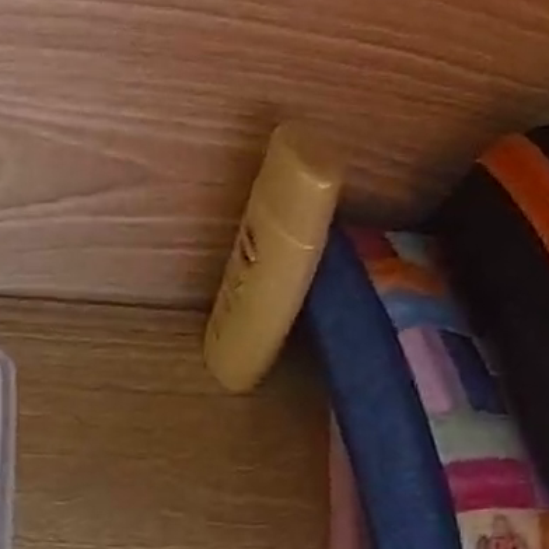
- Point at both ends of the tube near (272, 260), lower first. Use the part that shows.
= (223, 390) and (313, 128)
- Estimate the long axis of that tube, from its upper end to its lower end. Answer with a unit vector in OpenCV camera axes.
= (-0.31, 0.79, 0.53)
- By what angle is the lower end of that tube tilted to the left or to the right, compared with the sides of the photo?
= To the left by 19 degrees
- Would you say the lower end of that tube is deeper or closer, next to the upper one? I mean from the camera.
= Deeper
